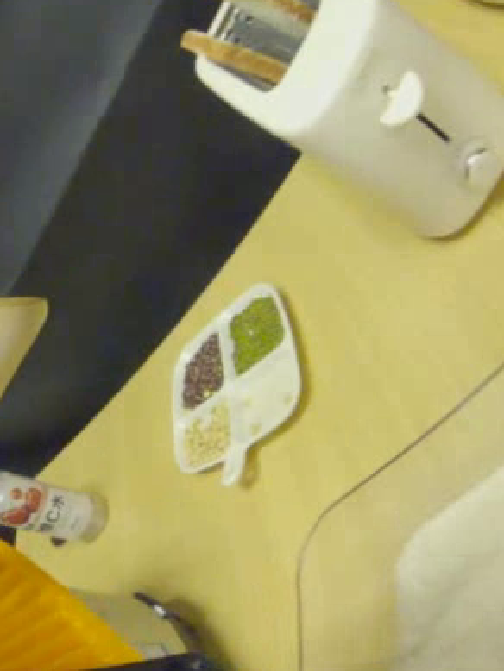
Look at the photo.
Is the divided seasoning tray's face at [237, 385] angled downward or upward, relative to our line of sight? Up.
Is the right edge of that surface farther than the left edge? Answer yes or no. No.
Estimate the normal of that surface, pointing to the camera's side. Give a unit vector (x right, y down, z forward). [-0.73, -0.35, -0.59]
